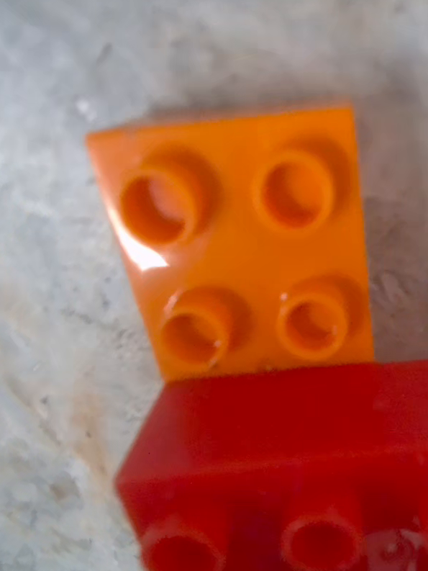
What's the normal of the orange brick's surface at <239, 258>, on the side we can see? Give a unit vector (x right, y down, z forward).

x=-0.24, y=0.33, z=-0.91

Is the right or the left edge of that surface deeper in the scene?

Left

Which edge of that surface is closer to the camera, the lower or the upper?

Upper

